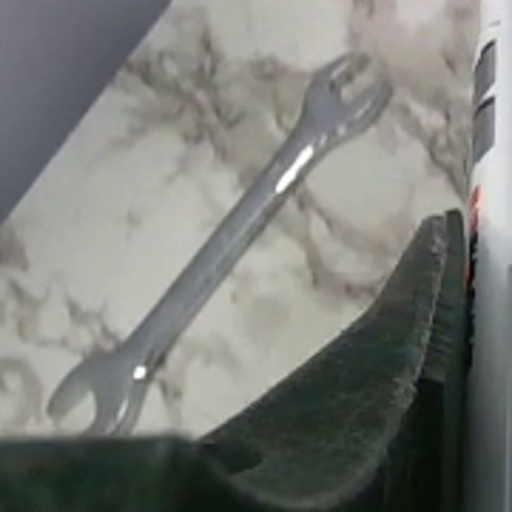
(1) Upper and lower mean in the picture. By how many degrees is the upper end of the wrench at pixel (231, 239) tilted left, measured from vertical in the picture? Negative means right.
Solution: -39
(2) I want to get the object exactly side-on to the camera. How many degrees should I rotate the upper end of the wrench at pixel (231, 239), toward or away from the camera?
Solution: Turn it away from the camera by 4°
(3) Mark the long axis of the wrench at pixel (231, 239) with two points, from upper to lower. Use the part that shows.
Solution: (373, 64) and (75, 433)
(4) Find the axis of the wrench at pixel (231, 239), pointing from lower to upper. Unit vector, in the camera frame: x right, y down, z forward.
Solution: x=0.61, y=-0.79, z=-0.07
